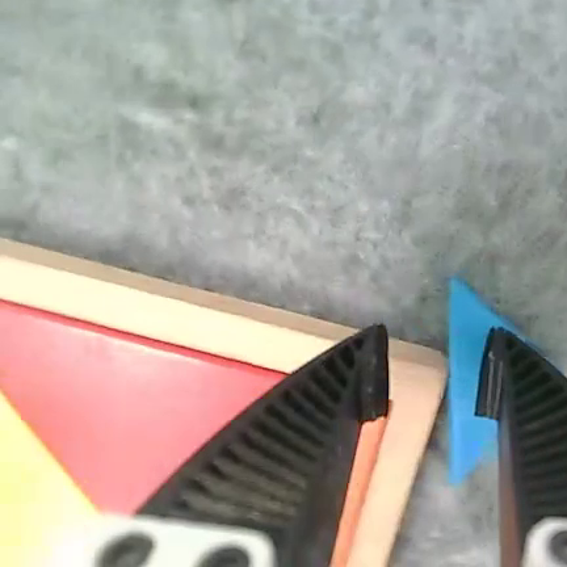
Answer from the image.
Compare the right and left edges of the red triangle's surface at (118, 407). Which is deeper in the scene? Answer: the left edge
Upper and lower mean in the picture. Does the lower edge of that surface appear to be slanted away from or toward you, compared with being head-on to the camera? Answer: away from me
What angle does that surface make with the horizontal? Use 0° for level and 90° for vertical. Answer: 1°
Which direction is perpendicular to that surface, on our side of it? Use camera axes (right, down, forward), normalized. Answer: [-0.21, 0.34, -0.91]
